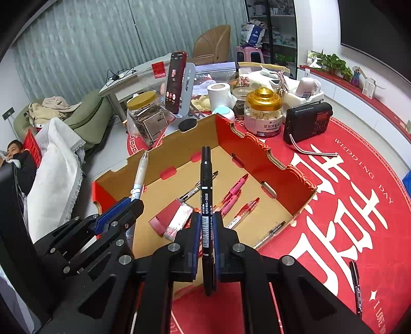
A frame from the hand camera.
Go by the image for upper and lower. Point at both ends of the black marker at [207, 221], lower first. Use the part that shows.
[209, 295] and [205, 146]
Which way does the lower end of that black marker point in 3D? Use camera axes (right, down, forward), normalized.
(0.02, 0.86, -0.50)
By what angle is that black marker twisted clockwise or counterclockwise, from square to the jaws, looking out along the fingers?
2 degrees counterclockwise.
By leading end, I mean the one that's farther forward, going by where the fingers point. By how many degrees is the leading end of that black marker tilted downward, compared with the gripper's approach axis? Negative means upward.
-48
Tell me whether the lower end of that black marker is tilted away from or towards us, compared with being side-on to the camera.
Towards us.
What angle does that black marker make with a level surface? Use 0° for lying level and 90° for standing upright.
12 degrees.
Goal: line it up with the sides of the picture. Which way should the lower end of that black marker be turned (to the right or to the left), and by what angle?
Turn it 2 degrees to the left.
